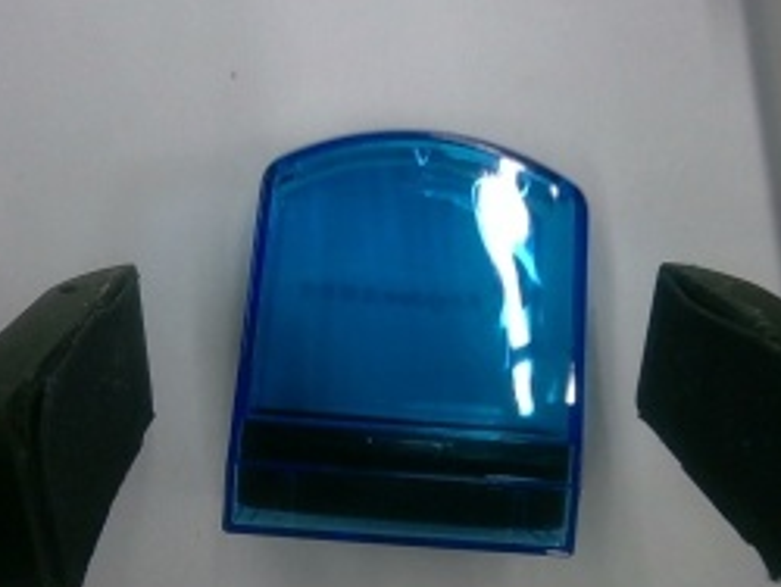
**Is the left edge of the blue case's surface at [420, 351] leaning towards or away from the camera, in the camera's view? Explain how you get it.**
Normal (right, down, forward): x=0.10, y=-0.08, z=-0.99
Result: towards

